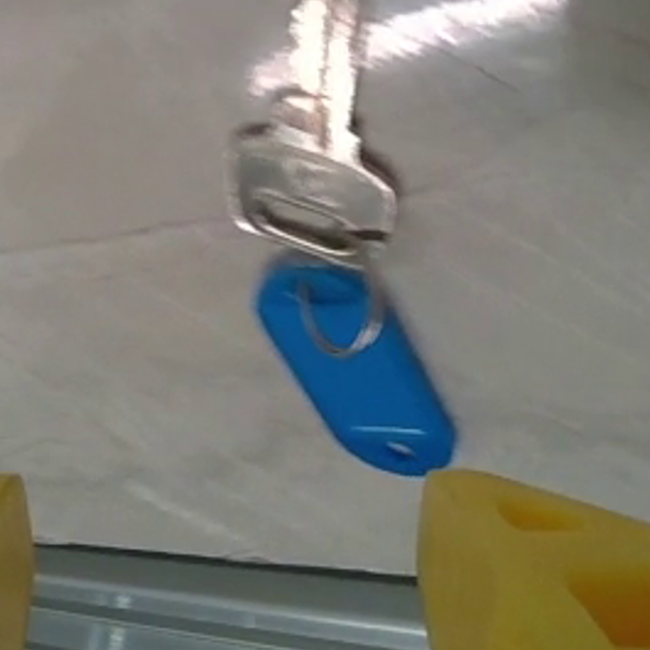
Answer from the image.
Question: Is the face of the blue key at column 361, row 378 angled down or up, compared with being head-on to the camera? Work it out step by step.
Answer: Normal (right, down, forward): [-0.27, 0.72, -0.64]
Result: Down.

